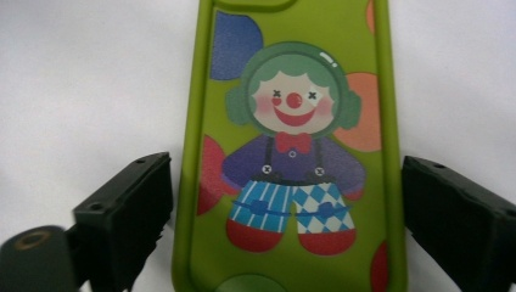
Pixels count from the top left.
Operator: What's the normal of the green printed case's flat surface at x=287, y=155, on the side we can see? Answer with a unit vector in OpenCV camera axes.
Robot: x=-0.02, y=-0.21, z=-0.98
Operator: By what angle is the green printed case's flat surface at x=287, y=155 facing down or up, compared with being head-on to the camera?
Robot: 10 deg up
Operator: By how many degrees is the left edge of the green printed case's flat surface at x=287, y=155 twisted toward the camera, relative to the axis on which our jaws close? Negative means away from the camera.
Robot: -2
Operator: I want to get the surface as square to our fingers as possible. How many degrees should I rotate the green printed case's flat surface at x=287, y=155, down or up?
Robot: turn it 30 deg down
